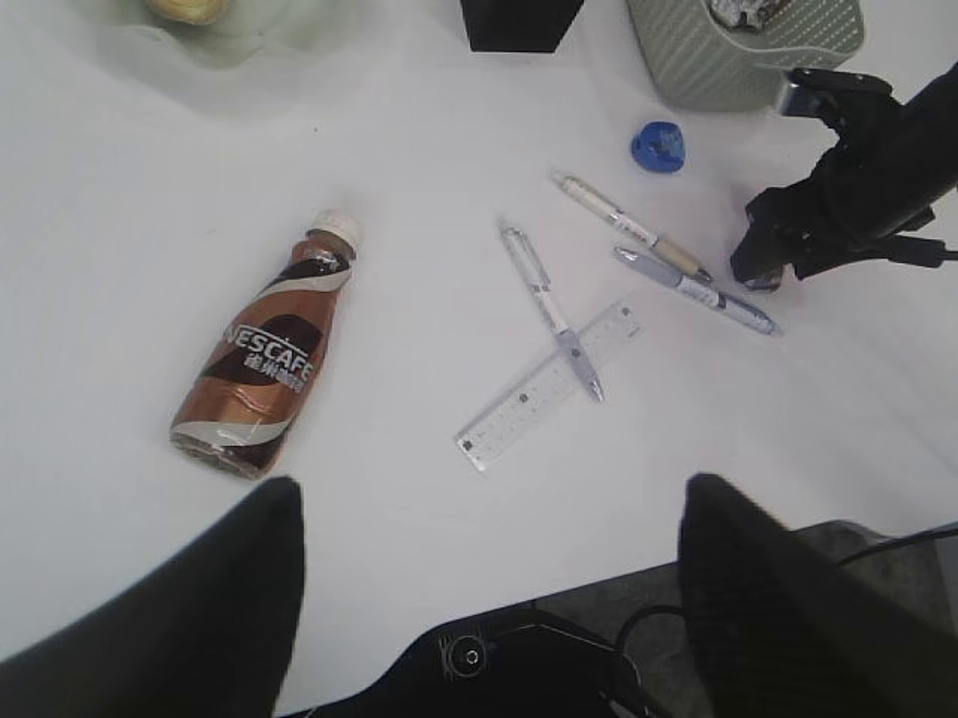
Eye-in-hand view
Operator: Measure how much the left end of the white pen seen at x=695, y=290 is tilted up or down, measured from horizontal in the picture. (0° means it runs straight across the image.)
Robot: 26 deg up
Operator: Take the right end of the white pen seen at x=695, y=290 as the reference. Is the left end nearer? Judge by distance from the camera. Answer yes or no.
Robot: yes
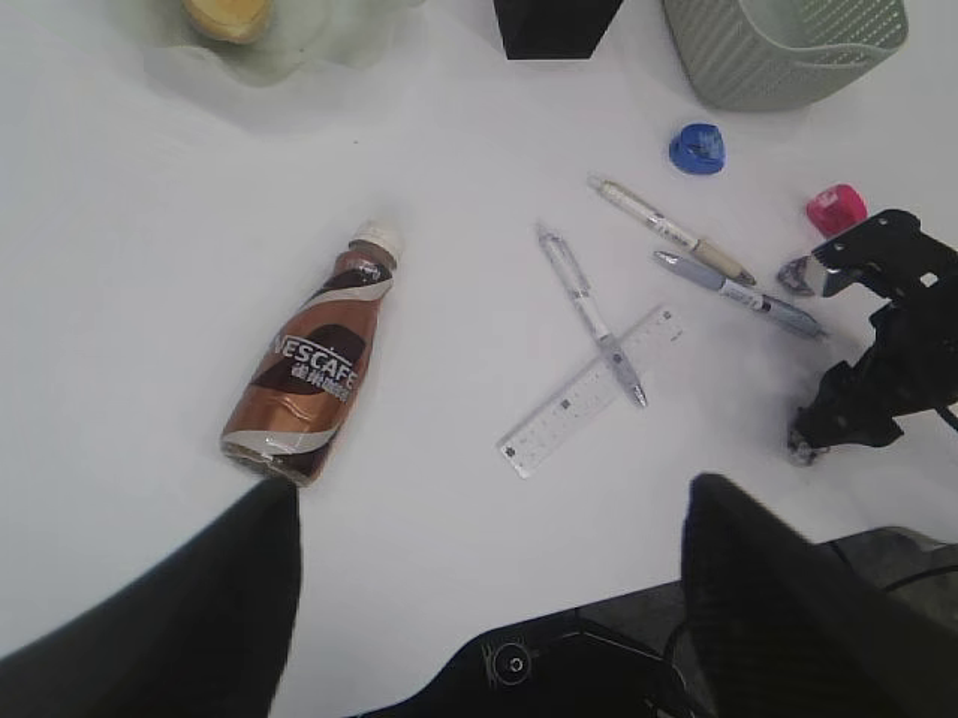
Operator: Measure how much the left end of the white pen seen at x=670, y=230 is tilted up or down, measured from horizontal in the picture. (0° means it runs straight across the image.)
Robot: 33 deg up
